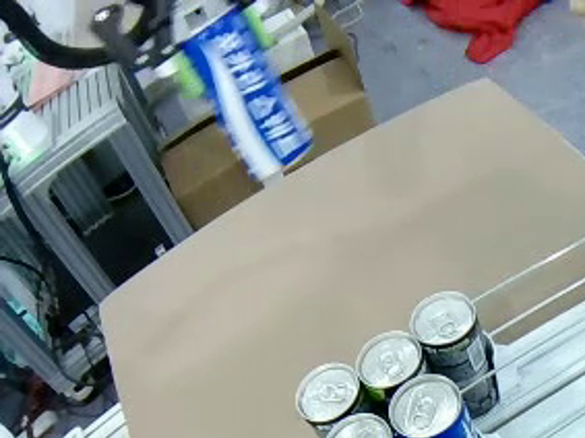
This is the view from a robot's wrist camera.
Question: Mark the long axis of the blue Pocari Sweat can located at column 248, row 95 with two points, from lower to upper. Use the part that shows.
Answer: column 288, row 167 and column 209, row 23

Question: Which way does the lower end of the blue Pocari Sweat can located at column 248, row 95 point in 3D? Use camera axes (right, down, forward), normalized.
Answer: [0.51, 0.80, 0.31]

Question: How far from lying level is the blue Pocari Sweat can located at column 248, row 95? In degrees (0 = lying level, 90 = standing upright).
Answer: 72°

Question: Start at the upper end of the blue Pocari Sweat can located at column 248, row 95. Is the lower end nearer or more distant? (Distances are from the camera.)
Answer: more distant

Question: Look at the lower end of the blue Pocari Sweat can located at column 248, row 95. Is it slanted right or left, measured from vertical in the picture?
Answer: right

